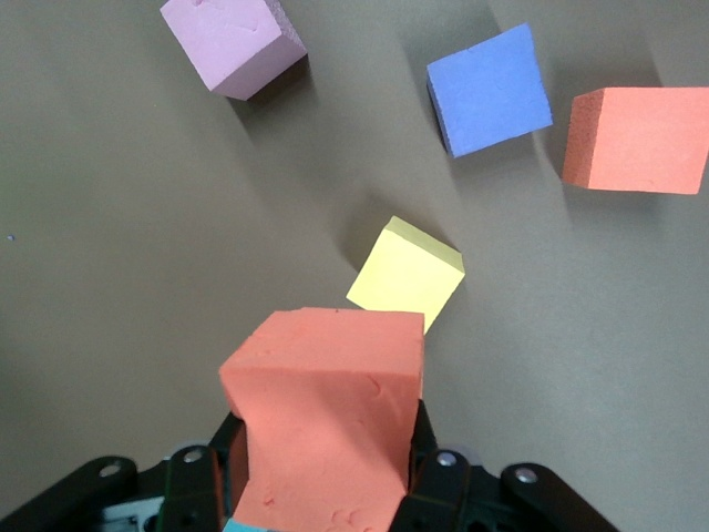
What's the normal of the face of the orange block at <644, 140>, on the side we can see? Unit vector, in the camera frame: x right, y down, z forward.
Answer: x=-0.20, y=0.26, z=-0.94
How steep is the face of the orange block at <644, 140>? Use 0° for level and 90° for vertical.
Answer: 1°
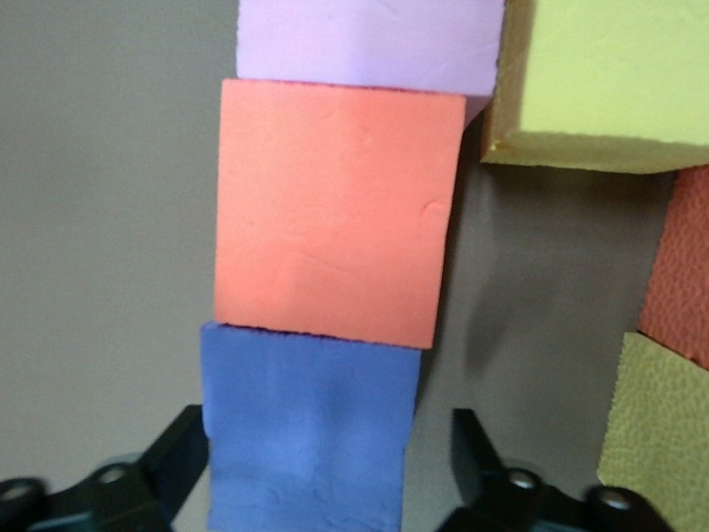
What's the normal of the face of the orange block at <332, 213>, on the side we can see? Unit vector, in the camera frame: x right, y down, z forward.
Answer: x=-0.11, y=0.14, z=-0.98
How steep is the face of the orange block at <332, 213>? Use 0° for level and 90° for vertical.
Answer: 1°
